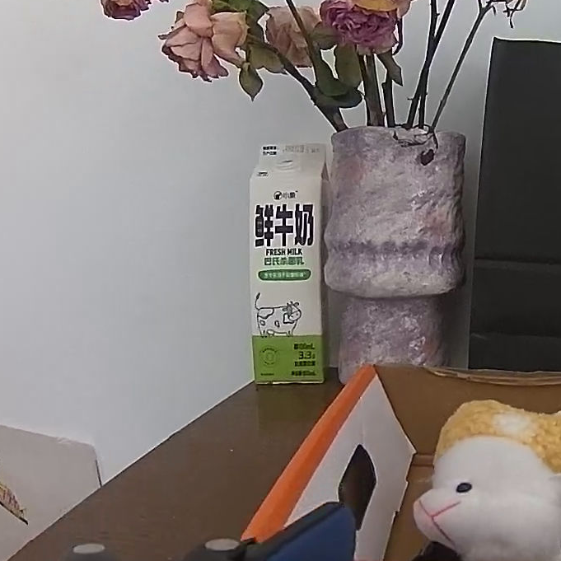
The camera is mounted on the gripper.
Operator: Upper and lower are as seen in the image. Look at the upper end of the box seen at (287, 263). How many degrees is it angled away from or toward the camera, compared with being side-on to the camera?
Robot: 4 deg toward.
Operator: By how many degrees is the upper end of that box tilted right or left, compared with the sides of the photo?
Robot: 1 deg left.
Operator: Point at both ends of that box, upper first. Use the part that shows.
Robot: (287, 144) and (294, 383)
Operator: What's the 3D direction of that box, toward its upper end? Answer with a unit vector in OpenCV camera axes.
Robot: x=-0.05, y=-0.99, z=-0.10
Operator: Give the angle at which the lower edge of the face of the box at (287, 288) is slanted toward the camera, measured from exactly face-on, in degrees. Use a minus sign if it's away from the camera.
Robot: -7
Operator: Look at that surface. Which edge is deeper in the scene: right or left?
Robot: Left.
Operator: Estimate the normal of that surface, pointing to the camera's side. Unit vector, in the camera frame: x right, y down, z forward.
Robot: x=-0.20, y=0.11, z=-0.97
